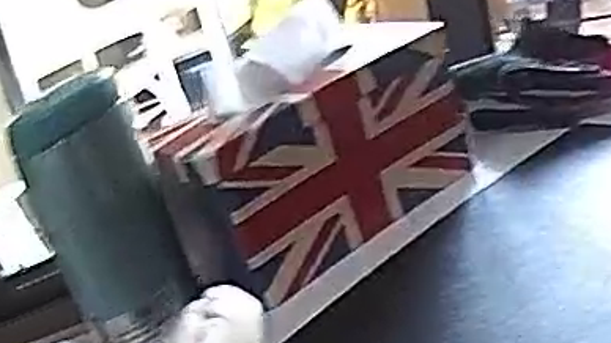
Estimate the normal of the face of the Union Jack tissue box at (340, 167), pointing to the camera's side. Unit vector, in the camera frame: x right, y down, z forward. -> (0.53, 0.09, -0.84)
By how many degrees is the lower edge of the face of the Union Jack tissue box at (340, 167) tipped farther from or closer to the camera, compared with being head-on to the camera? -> 6° farther
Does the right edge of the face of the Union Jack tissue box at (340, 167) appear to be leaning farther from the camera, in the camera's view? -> yep
